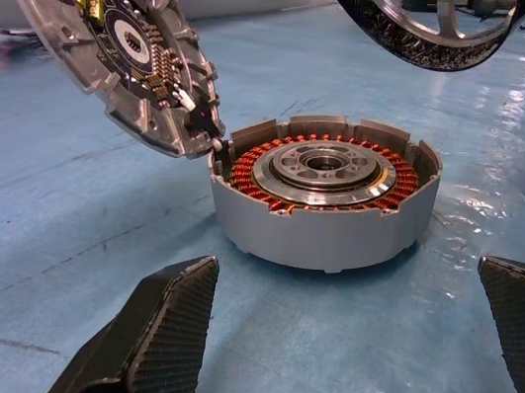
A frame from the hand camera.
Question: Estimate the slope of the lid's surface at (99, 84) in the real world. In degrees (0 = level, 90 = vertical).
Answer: 58°

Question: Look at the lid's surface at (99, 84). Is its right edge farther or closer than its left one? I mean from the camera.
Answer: farther

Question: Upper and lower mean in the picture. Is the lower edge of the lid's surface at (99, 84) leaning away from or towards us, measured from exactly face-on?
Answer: towards

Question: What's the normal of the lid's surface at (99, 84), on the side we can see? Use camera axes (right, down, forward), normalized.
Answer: x=0.82, y=-0.43, z=-0.37

